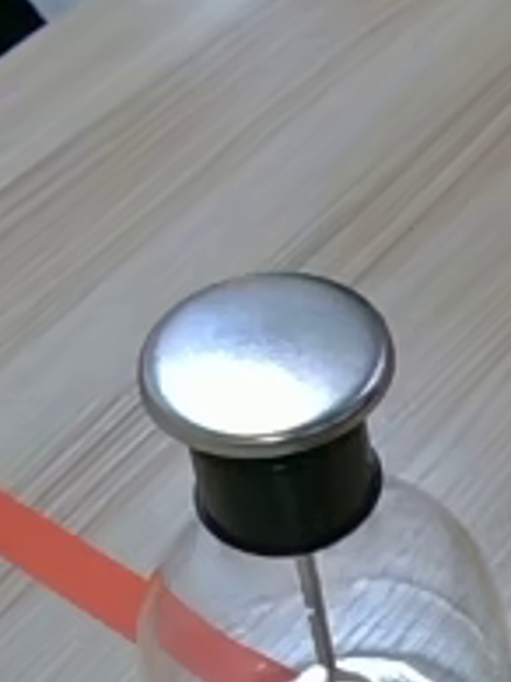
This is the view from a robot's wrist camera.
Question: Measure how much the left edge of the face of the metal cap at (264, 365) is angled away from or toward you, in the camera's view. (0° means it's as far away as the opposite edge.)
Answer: 12° away

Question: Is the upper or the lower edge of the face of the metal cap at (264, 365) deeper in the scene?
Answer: upper

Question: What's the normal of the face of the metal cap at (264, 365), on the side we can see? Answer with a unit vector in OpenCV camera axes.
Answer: x=-0.15, y=-0.72, z=-0.67

